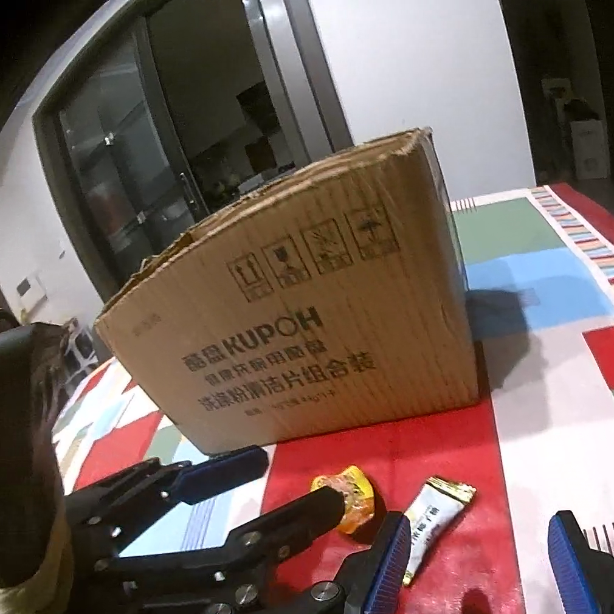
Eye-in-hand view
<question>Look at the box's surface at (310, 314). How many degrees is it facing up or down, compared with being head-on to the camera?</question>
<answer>down by 36 degrees</answer>
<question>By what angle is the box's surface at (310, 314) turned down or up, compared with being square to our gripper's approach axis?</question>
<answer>down by 35 degrees</answer>
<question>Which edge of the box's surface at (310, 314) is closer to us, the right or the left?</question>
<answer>right</answer>
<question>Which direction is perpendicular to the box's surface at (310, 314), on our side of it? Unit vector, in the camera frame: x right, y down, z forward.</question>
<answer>(-0.27, 0.55, -0.79)</answer>
